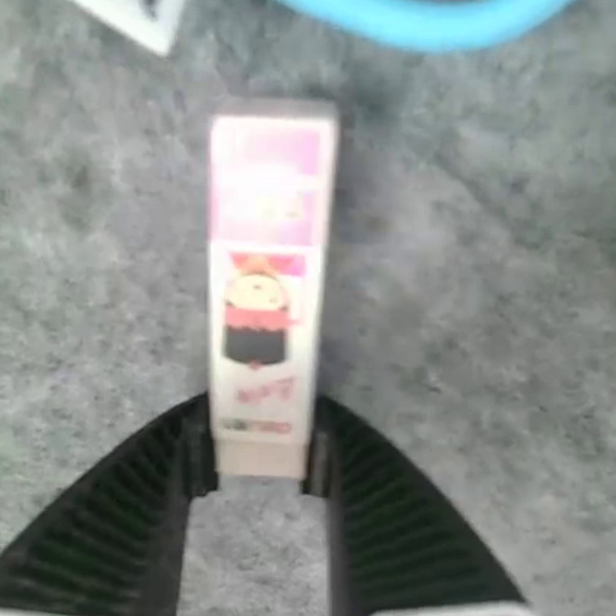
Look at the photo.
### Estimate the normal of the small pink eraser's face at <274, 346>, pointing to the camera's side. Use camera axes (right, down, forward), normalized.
x=-0.02, y=0.54, z=-0.84

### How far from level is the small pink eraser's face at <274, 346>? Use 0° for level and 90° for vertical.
8°

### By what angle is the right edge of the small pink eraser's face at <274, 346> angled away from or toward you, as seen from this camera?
4° toward me

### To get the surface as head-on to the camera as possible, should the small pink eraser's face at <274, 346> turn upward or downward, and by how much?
turn it 36° upward

